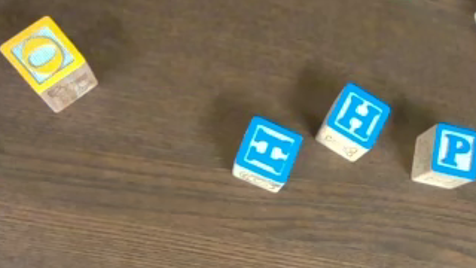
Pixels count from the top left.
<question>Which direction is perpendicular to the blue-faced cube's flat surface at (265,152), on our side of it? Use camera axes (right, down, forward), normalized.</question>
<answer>(0.04, -0.28, -0.96)</answer>
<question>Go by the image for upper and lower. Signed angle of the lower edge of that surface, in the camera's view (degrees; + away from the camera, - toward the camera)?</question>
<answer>-14</answer>
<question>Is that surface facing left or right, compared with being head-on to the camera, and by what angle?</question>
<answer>6° right.</answer>
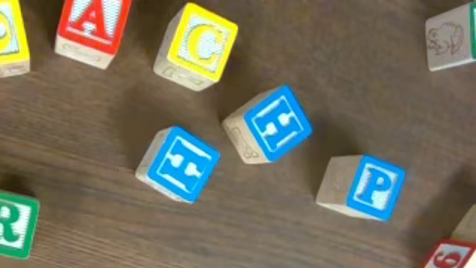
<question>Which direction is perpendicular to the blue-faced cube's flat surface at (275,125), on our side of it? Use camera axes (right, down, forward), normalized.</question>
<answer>(0.40, -0.07, -0.92)</answer>
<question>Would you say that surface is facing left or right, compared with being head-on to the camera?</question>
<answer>Right.</answer>
